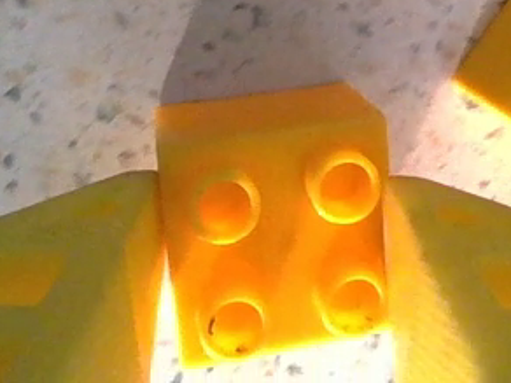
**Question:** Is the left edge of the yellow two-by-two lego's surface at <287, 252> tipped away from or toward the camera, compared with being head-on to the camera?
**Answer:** toward

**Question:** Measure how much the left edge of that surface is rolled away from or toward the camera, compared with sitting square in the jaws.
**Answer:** 10° toward

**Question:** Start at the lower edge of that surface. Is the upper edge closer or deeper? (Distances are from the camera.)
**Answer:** closer

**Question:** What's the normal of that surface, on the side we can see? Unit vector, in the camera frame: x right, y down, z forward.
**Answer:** (0.14, 0.27, -0.95)

